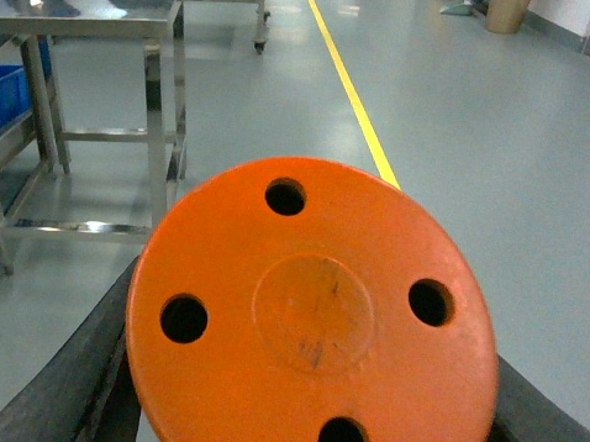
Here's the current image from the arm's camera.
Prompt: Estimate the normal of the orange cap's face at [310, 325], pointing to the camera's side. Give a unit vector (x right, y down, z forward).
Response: (0.15, -0.13, -0.98)

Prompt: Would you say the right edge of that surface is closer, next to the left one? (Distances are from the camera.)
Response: no

